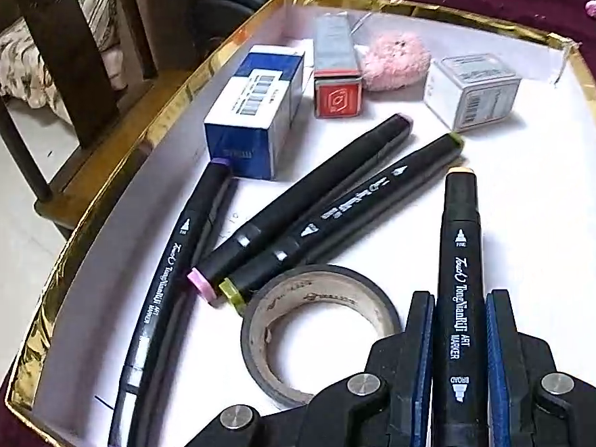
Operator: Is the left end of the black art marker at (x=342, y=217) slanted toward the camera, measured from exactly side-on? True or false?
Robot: true
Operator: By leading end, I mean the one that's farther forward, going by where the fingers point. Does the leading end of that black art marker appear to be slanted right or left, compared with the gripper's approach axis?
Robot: right
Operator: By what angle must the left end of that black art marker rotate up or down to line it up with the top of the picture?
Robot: turn it up by 33°
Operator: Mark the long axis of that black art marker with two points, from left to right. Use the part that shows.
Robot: (x=224, y=296) and (x=463, y=142)
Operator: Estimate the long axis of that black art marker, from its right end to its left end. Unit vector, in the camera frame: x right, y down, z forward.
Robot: [-0.80, 0.49, -0.33]
